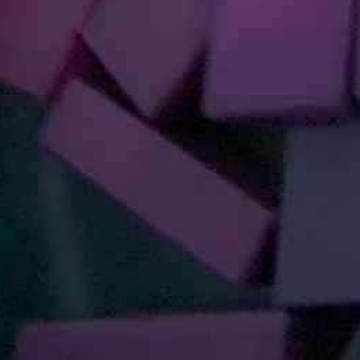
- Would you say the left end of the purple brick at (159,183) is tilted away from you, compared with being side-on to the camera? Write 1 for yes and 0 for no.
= 1
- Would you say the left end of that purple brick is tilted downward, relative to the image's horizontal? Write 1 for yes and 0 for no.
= 0
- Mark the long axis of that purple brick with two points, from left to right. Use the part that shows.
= (50,103) and (265,260)
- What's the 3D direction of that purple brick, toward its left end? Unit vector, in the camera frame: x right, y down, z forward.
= [-0.69, -0.49, 0.53]
